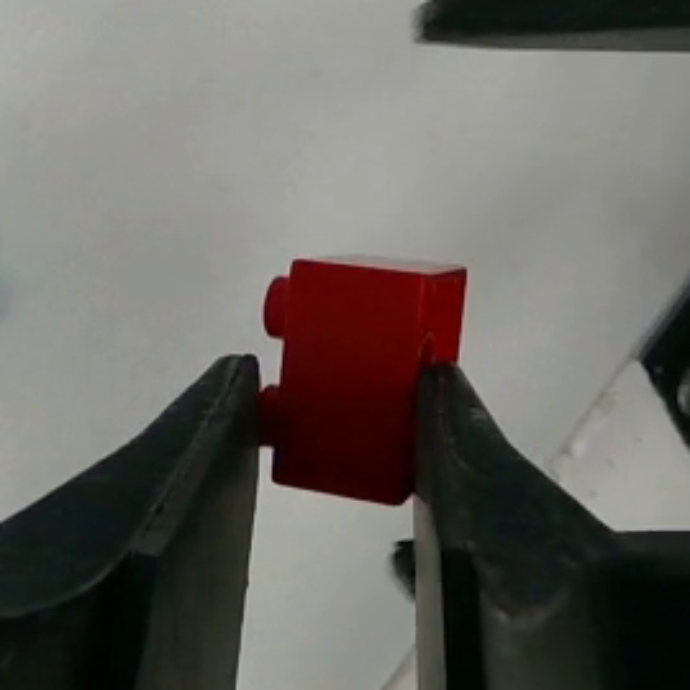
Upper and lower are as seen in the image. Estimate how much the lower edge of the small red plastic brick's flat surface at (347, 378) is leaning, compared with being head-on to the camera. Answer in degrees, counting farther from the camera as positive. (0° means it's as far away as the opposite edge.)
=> 6
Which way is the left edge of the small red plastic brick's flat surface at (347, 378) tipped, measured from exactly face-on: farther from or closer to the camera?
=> Farther
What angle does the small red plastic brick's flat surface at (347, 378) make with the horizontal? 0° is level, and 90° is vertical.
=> 51°
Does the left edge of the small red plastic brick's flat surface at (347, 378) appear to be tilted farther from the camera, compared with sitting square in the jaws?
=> Yes
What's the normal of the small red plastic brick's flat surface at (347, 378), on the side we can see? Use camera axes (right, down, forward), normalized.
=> [-0.23, 0.07, -0.97]
